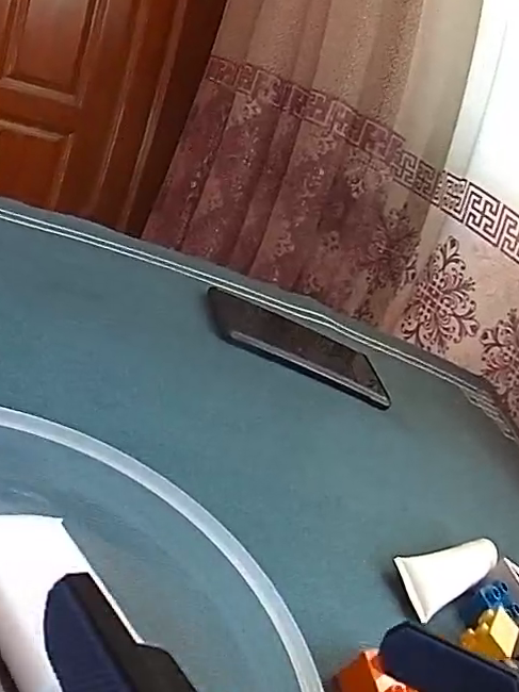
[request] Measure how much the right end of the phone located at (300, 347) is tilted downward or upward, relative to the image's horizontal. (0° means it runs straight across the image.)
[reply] Down by 25 degrees
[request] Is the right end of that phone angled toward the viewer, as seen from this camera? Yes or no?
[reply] No
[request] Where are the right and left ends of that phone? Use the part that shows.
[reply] (394, 392) and (203, 305)
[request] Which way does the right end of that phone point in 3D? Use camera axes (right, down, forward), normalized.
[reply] (0.86, 0.33, 0.39)
